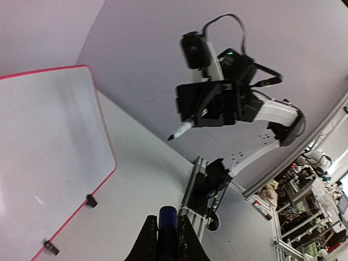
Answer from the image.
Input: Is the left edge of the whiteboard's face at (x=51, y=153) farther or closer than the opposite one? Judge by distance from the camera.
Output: closer
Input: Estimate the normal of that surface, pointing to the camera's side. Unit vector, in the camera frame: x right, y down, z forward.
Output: x=0.96, y=-0.09, z=-0.27
